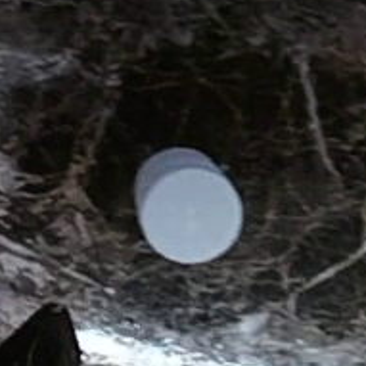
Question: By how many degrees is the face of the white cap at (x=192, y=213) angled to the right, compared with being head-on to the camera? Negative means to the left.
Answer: 7

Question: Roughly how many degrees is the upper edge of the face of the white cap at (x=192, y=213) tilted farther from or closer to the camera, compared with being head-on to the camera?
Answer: 15 degrees closer

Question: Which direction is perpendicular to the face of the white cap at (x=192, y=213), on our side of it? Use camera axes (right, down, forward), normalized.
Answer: [0.10, 0.21, -0.97]

